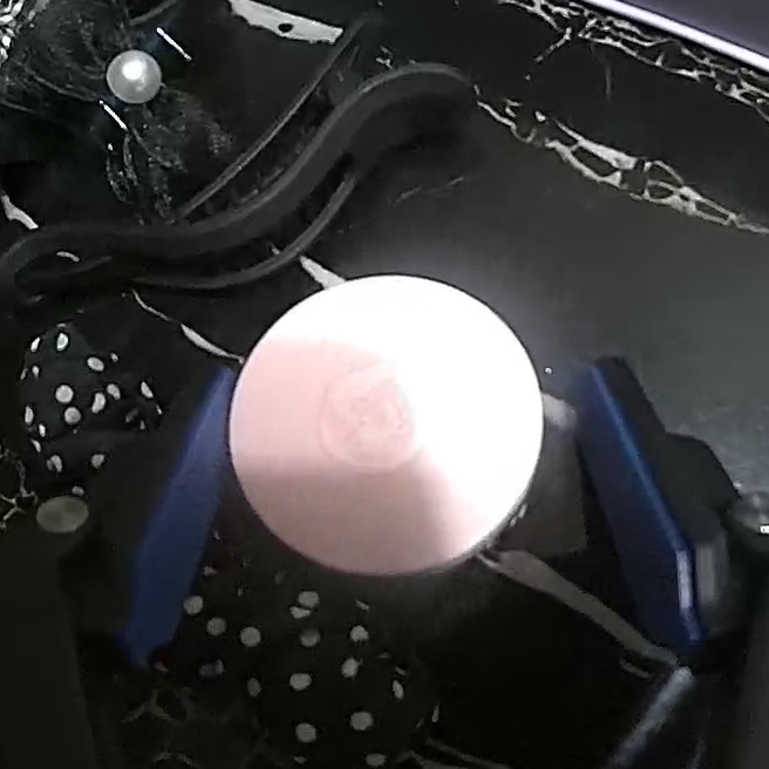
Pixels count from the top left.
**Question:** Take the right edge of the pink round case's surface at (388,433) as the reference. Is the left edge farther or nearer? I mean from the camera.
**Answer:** farther

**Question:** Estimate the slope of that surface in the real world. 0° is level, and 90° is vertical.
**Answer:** 0°

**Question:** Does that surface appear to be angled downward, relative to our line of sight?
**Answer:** no

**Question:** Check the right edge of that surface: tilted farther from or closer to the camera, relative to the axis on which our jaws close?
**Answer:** closer

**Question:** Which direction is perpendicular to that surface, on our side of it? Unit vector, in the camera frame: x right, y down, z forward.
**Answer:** (-0.16, -0.30, -0.94)

